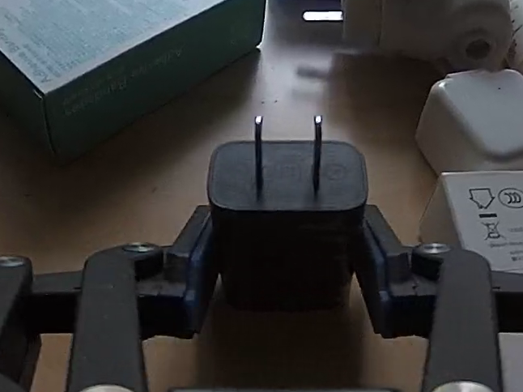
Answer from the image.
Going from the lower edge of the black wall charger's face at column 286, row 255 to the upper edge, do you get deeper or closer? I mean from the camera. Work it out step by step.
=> Normal (right, down, forward): [-0.05, 0.70, -0.72]
Result: Closer
